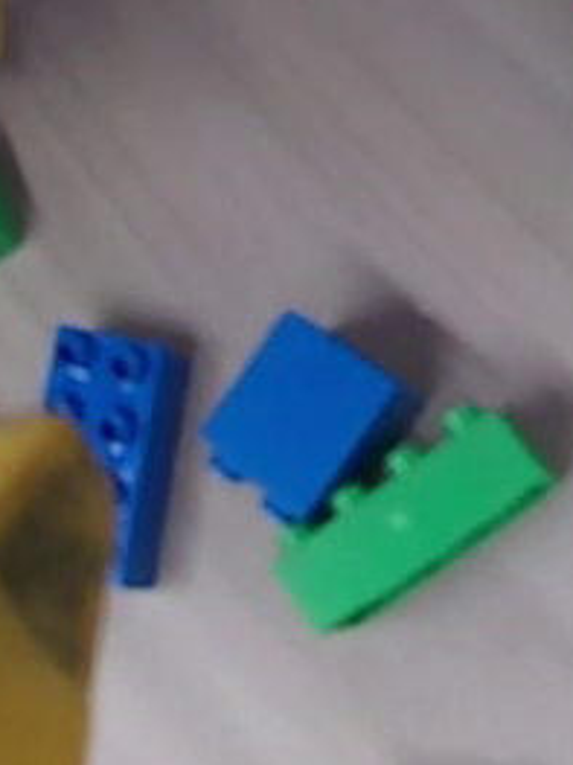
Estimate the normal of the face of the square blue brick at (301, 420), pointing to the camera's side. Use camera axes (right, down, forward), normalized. x=-0.34, y=-0.15, z=-0.93
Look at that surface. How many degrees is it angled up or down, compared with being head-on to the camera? 7 degrees up
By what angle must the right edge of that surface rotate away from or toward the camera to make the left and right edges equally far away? Turn it 20 degrees away from the camera
